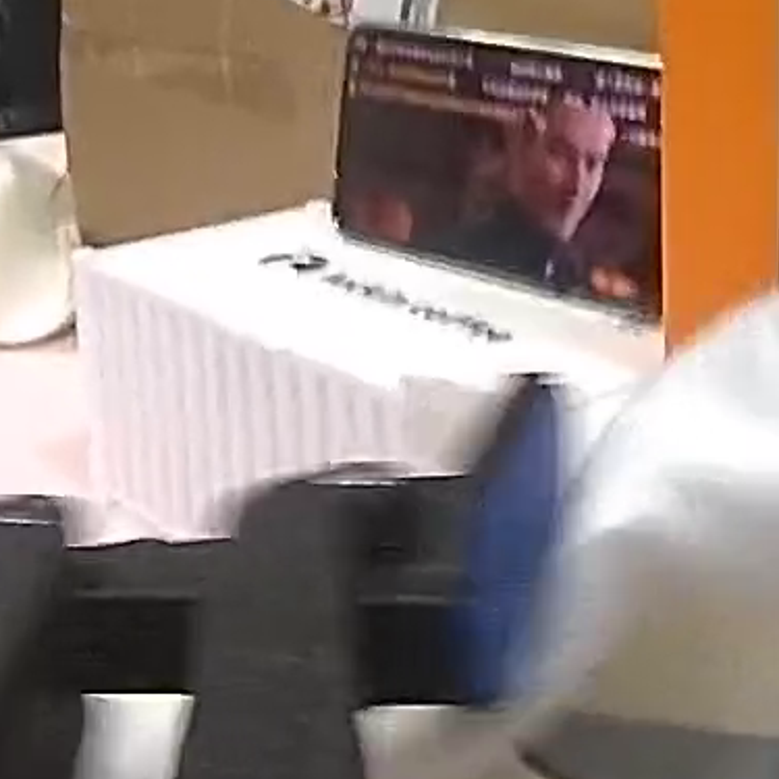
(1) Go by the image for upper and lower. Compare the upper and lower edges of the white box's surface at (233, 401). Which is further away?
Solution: The lower edge.
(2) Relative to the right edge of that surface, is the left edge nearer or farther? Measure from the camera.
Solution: Farther.
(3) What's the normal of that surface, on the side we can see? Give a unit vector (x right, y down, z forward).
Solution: x=-0.75, y=0.24, z=-0.61
